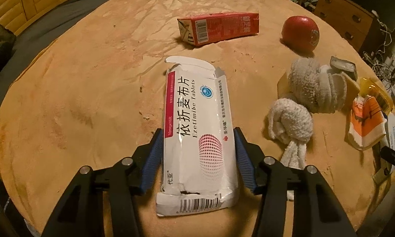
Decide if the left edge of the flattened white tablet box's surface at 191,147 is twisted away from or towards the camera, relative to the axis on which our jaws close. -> Towards.
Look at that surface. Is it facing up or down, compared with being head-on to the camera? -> Up.
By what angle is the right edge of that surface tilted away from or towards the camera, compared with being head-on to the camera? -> 21 degrees away.
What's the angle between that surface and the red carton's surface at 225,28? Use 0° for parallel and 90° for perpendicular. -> 58 degrees.
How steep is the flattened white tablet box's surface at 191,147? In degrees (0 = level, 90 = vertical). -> 19 degrees.
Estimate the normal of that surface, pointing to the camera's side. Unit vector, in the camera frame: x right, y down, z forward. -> [0.37, -0.42, -0.83]
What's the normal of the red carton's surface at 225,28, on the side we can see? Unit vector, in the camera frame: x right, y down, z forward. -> [0.45, 0.55, -0.71]
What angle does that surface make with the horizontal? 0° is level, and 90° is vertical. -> 71 degrees.
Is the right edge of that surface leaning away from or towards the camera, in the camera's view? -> Away.
